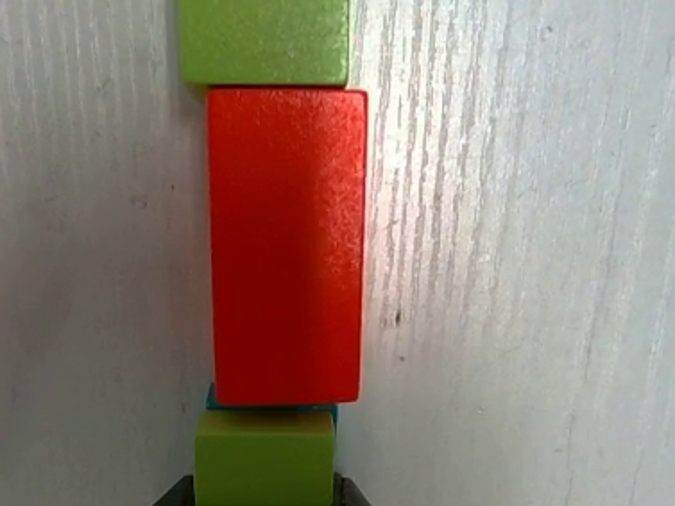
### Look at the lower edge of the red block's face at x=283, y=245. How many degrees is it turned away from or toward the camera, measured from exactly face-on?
away by 5 degrees

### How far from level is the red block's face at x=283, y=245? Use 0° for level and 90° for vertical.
1 degree

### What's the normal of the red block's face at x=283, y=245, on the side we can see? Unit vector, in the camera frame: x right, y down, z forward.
x=0.10, y=0.10, z=-0.99

